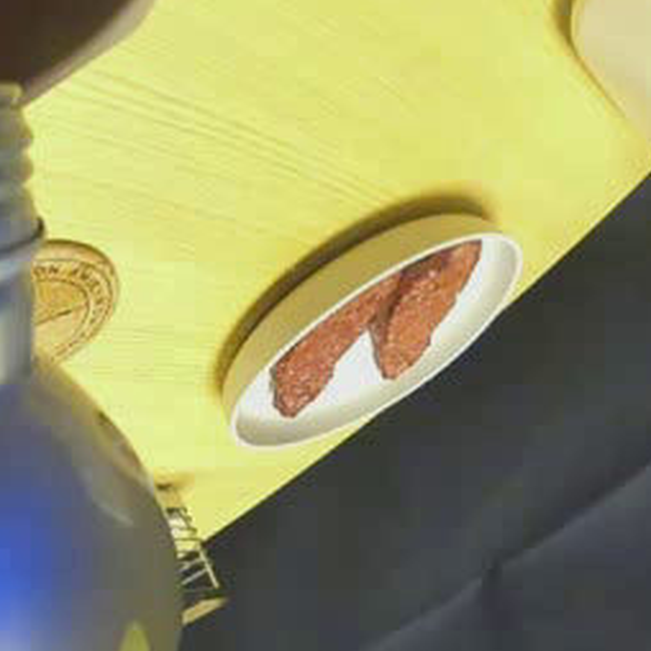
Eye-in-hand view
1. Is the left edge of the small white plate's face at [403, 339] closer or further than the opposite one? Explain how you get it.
Normal (right, down, forward): x=0.54, y=0.71, z=-0.46
Result: Closer.
